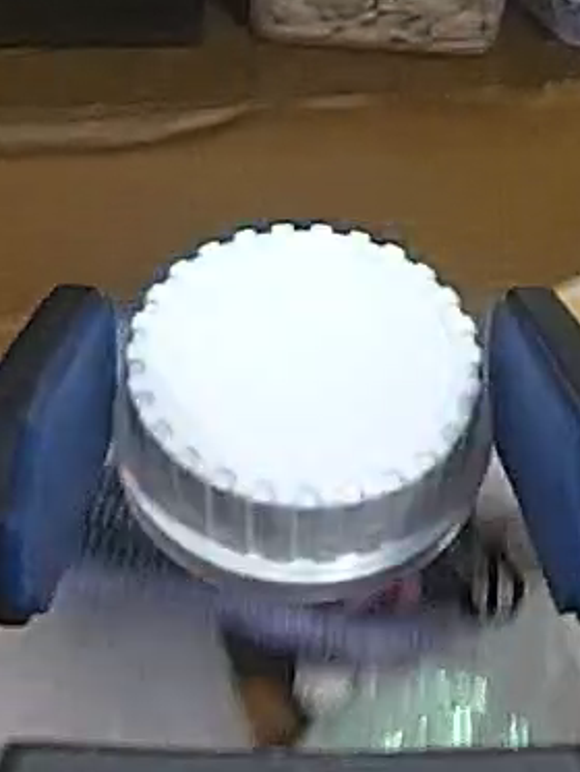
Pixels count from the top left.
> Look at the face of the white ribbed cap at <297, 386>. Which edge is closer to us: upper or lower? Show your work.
Normal (right, down, forward): x=0.01, y=-0.61, z=-0.79
Result: Lower
